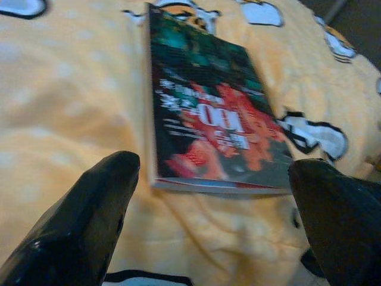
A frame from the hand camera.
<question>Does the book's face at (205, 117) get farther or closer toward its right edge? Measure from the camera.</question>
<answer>Farther.</answer>
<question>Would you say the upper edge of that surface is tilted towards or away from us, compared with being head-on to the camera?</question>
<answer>Away.</answer>
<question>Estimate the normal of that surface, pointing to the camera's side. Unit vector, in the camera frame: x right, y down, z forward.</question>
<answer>x=0.47, y=-0.51, z=-0.72</answer>
